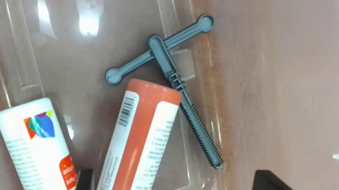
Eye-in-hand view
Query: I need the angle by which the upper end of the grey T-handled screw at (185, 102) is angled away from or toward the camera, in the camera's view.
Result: 12 degrees toward
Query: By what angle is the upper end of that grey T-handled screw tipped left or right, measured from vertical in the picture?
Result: 27 degrees left
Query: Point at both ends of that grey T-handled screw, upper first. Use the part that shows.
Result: (152, 35) and (218, 168)
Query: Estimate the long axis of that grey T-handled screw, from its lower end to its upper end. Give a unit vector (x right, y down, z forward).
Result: (-0.46, -0.88, -0.16)
